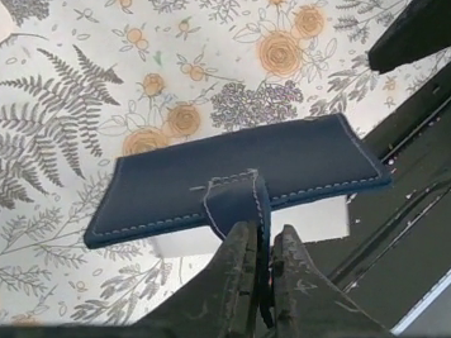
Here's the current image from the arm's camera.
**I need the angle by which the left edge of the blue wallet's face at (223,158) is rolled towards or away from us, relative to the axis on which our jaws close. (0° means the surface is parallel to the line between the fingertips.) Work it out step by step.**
Normal (right, down, forward): x=-0.21, y=-0.89, z=-0.40
Line between the fingertips: x=1.00, y=0.00, z=-0.08
Result: Away by 10 degrees

